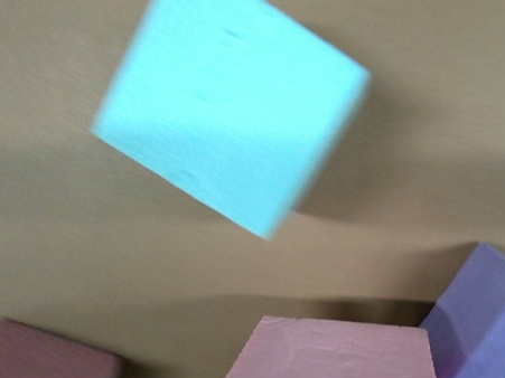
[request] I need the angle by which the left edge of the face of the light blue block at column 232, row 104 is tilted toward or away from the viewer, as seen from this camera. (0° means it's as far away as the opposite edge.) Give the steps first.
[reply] Normal (right, down, forward): (-0.23, 0.08, -0.97)
Result: away from the viewer by 16°
